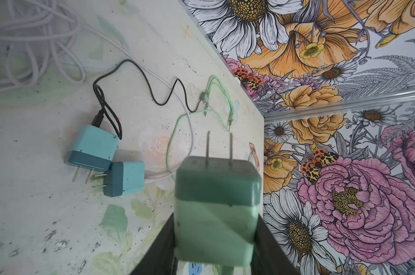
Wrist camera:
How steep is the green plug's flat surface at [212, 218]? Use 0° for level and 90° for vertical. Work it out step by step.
Normal (right, down, forward): x=-0.02, y=0.14, z=-0.99
Up: x=0.79, y=-0.09, z=-0.61
Result: 55°.

